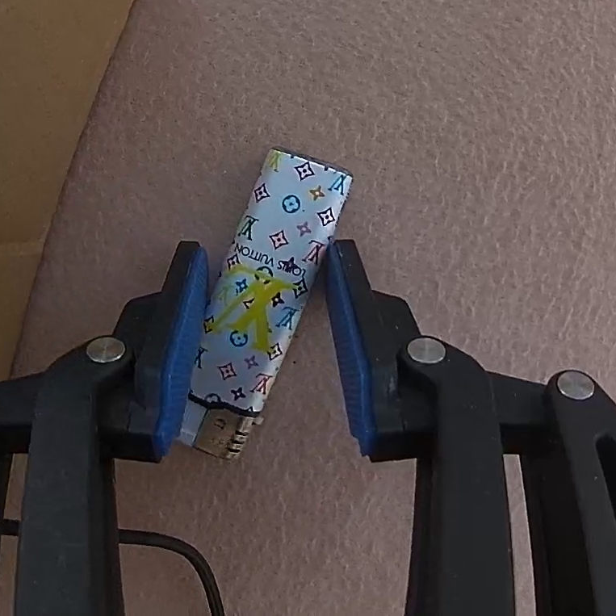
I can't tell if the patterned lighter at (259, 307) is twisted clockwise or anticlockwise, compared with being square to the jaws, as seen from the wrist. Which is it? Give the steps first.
Ends: upper (308, 158); lower (207, 452)
Axis, lower to upper (right, down, forward): (0.31, -0.94, -0.11)
Fingers: (-0.08, -0.58, 0.81)
Result: clockwise
